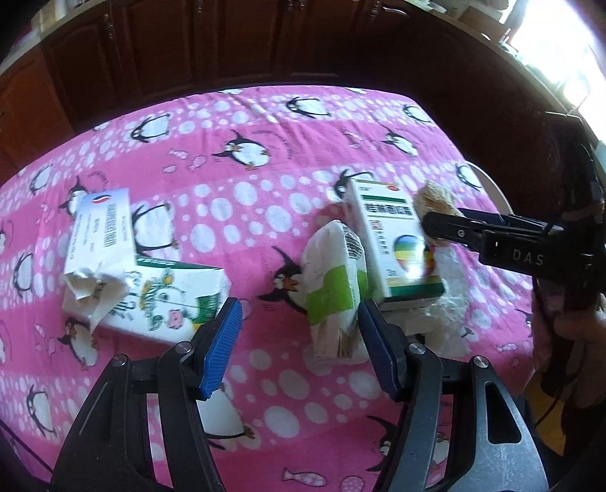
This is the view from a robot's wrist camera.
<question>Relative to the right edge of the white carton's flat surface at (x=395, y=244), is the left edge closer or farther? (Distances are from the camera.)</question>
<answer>closer</answer>
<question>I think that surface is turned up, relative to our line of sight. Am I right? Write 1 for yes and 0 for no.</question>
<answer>1</answer>
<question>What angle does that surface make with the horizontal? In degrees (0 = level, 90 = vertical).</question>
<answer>11 degrees</answer>
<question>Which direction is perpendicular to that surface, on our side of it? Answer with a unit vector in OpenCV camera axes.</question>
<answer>(0.13, -0.57, -0.81)</answer>
